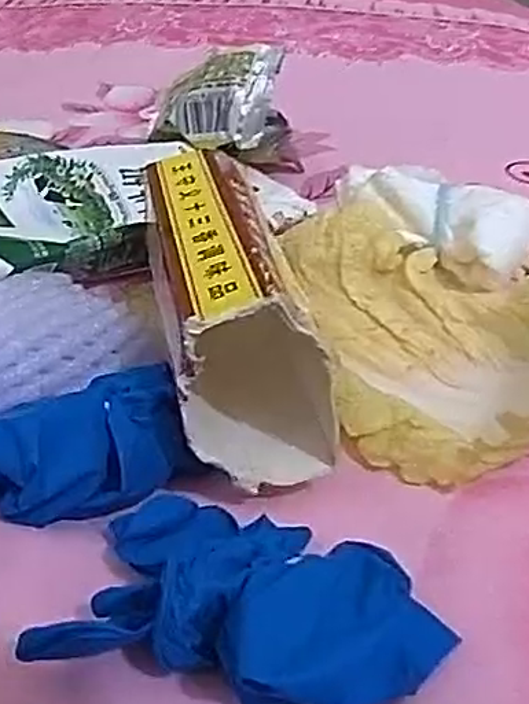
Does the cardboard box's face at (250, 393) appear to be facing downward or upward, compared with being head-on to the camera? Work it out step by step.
Normal (right, down, forward): [0.18, 0.54, -0.82]
Result: Down.
